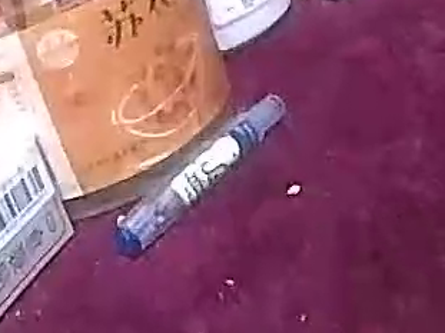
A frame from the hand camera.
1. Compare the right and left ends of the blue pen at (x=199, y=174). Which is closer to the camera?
Left
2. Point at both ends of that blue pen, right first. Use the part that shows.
(x=283, y=101) and (x=120, y=250)
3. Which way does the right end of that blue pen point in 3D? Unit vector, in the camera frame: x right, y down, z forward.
[0.62, -0.56, 0.55]
